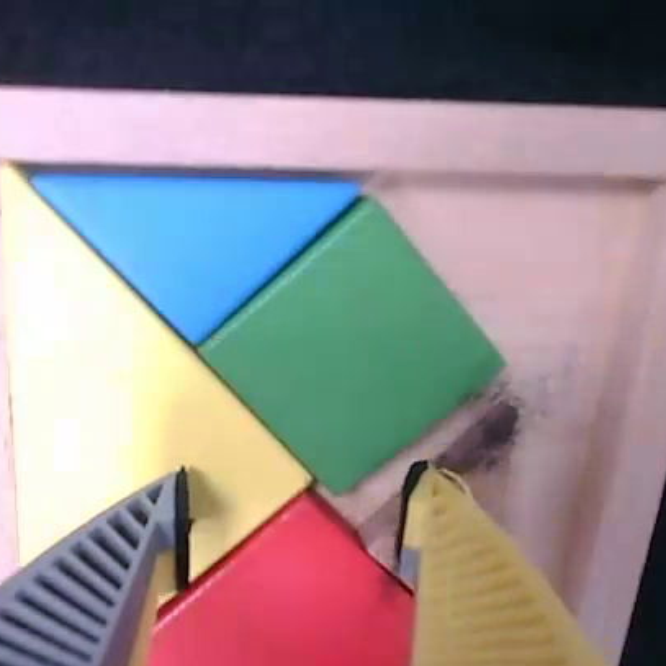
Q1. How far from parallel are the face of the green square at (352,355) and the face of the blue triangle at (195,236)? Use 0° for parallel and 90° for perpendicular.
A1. 4 degrees

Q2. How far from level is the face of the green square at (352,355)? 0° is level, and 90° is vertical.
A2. 3 degrees

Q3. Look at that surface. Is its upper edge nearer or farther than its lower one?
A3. nearer

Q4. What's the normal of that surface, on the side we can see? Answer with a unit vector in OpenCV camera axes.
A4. x=0.20, y=0.30, z=-0.93

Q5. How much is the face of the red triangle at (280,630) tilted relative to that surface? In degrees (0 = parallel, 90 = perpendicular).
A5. 1 degree

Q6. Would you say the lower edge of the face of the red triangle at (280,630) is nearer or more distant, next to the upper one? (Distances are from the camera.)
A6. more distant

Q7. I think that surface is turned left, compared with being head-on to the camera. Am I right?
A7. no

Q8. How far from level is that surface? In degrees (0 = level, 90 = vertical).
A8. 2 degrees

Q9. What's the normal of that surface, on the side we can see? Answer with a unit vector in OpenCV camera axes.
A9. x=0.20, y=0.29, z=-0.94

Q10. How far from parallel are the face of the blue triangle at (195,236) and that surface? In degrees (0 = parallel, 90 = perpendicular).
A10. 4 degrees

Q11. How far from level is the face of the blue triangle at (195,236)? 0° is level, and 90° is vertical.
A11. 2 degrees

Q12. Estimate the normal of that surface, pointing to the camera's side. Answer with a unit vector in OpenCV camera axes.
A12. x=0.15, y=0.25, z=-0.96

